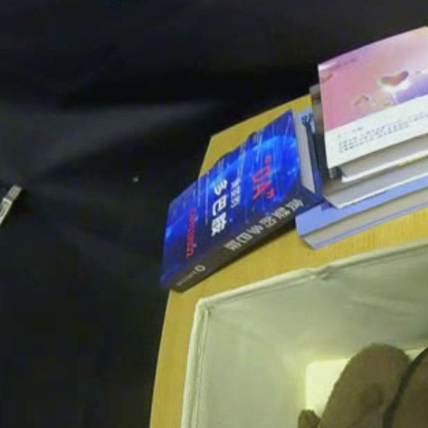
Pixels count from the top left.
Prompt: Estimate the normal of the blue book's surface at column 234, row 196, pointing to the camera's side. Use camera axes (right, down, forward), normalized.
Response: x=-0.79, y=-0.41, z=-0.46

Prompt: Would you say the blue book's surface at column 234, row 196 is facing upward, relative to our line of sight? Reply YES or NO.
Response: YES

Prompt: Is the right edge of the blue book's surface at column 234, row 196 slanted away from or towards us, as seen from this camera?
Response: towards

